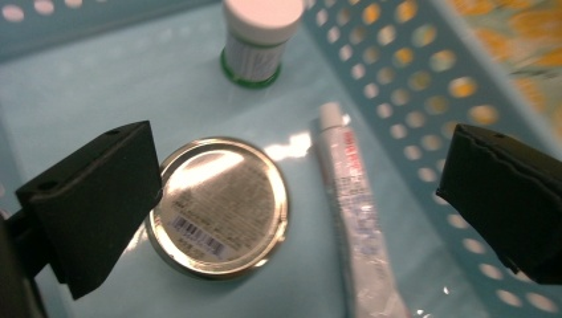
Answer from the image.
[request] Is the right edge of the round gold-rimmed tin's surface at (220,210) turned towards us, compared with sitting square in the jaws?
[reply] nope
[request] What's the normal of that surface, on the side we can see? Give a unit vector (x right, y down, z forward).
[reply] (0.18, -0.29, -0.94)
